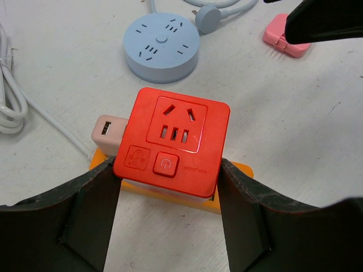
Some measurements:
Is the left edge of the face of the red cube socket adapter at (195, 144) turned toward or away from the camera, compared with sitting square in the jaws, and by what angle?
0°.
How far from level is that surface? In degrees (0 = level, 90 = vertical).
5°.
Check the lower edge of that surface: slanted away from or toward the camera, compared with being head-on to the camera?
Toward.
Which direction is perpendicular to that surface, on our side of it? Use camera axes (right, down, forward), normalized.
(0.00, -0.32, -0.95)
